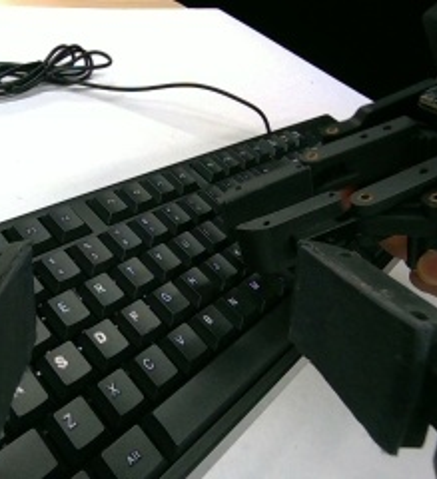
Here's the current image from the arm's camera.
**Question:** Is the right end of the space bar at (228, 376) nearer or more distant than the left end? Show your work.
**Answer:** Ends: right (297, 311); left (156, 443)
Axis, left to right (right, down, forward): [0.56, -0.33, 0.76]
Result: more distant

